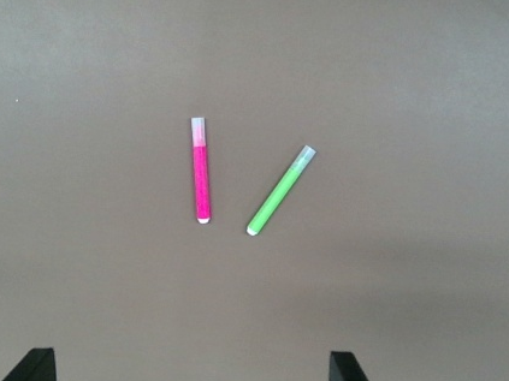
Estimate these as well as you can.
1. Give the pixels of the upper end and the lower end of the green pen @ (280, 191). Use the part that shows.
(311, 147) and (249, 234)
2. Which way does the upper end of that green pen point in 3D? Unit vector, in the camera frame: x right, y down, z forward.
(0.57, -0.81, -0.09)
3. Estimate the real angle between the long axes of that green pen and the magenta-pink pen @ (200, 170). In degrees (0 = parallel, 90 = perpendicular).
38°
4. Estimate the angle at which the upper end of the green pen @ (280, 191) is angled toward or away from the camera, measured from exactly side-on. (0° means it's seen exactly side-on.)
toward by 4°
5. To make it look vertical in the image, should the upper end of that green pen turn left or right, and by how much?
turn it left by 36°
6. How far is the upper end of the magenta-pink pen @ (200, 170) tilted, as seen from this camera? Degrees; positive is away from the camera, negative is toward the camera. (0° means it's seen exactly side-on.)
-2
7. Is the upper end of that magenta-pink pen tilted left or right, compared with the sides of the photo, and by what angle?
left by 4°
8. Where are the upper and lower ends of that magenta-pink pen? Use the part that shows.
(197, 118) and (203, 223)
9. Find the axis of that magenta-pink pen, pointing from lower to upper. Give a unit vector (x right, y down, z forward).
(-0.05, -0.99, -0.09)
